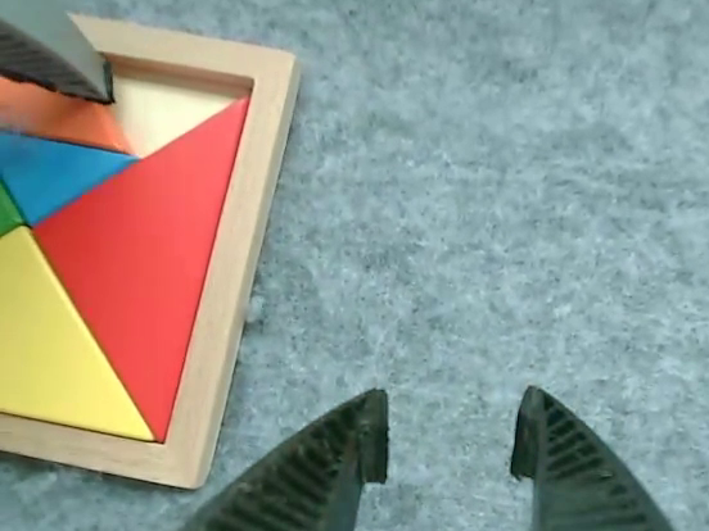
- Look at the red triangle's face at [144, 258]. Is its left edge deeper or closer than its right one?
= Deeper
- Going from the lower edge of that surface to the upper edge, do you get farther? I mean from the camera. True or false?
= True
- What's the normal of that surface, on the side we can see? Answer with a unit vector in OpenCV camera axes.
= (-0.12, -0.19, -0.97)
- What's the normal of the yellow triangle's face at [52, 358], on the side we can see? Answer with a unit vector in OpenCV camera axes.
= (-0.12, -0.18, -0.98)
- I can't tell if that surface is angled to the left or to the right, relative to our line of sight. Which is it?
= Left
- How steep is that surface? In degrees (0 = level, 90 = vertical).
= 1 deg
